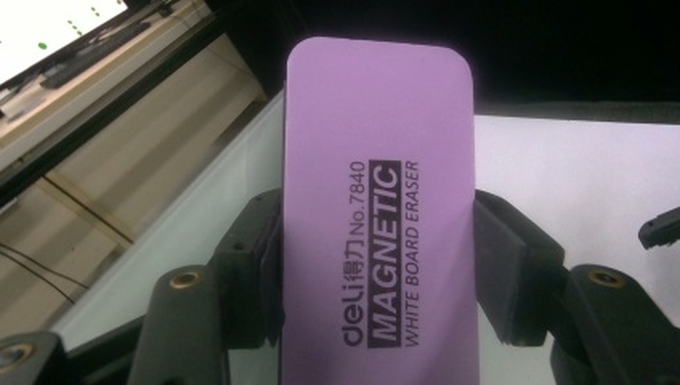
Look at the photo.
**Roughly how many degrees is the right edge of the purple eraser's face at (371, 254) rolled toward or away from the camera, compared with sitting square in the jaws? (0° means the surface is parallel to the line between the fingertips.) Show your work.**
Normal (right, down, forward): (0.10, -0.09, -0.99)
Line between the fingertips: (1.00, 0.00, 0.00)
Result: away by 6 degrees

